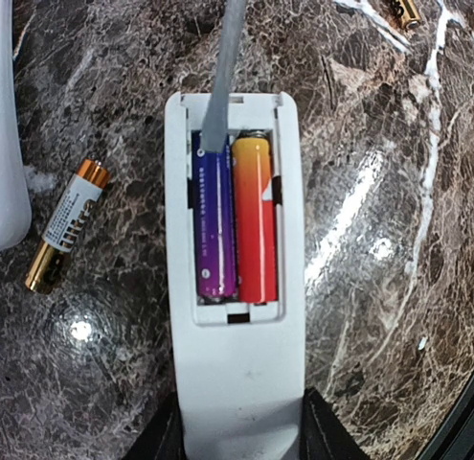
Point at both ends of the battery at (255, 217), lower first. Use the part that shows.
(259, 303) and (251, 132)

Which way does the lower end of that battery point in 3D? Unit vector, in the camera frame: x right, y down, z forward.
[0.05, 1.00, 0.00]

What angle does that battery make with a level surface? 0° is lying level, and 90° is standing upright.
1 degree

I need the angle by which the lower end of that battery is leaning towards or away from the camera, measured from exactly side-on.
towards by 2 degrees

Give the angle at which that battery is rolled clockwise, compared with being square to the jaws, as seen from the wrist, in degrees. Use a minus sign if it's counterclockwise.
-2

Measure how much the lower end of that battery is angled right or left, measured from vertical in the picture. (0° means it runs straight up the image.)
right by 3 degrees

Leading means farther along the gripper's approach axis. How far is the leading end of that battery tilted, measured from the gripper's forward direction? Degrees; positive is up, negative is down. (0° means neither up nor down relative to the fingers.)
66

